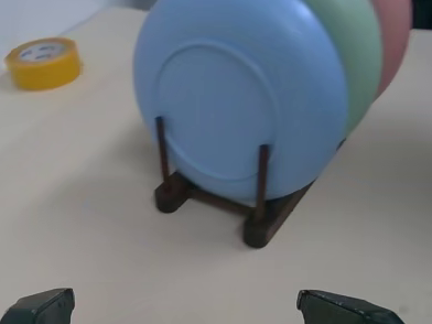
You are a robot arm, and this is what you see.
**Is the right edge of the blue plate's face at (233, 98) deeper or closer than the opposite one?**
Closer

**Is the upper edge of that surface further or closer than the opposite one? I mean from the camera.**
Closer

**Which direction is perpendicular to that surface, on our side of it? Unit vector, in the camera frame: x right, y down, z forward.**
[-0.45, 0.50, -0.74]

